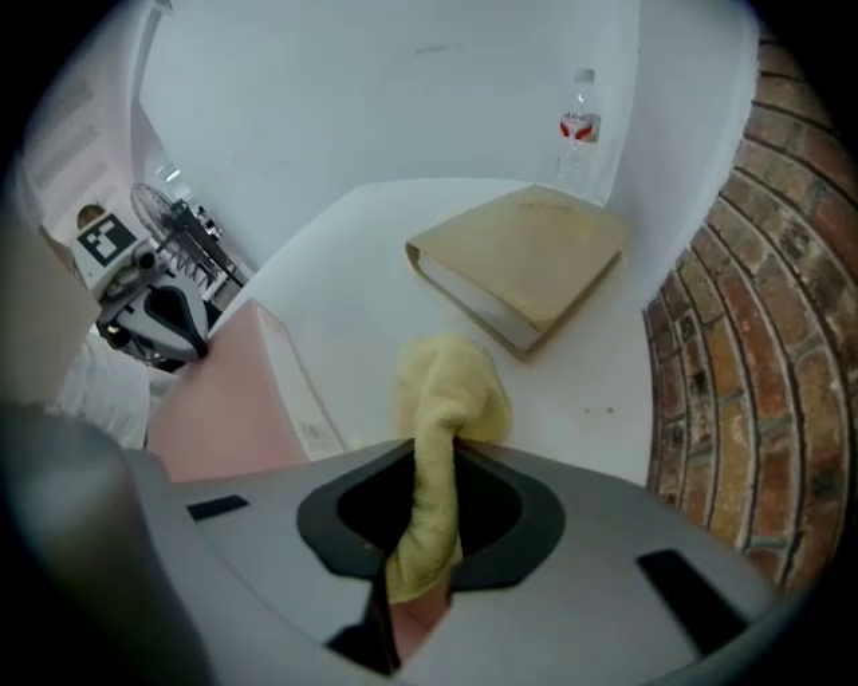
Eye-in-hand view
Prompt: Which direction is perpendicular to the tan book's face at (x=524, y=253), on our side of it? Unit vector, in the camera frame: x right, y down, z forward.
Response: (-0.21, -0.52, -0.83)

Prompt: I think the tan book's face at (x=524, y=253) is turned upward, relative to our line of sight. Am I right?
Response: Yes

